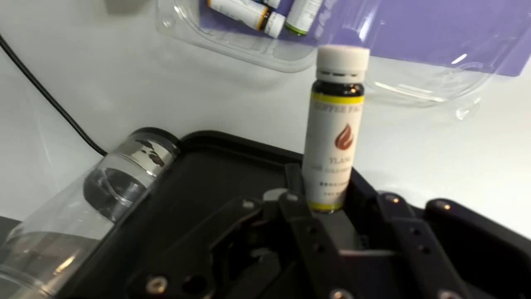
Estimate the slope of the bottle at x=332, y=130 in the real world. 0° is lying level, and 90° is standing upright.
13°

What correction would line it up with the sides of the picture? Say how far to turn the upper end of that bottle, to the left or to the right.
Turn it left by 7°

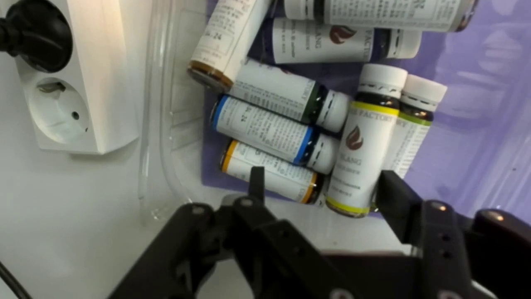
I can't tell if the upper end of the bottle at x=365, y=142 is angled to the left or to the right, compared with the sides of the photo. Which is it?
Right

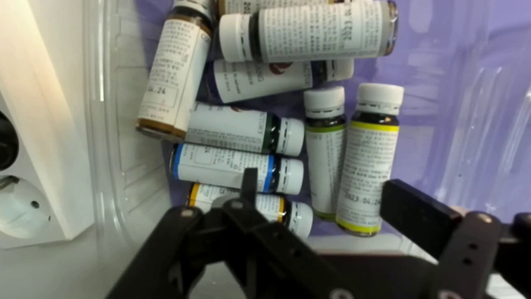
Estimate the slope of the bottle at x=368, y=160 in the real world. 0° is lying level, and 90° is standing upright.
6°

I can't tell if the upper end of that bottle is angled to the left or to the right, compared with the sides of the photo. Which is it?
Right

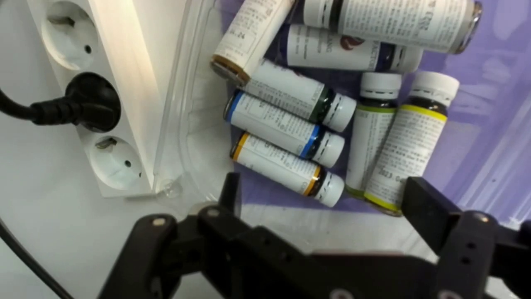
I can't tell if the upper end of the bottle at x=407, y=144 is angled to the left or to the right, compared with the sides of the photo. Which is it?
Right

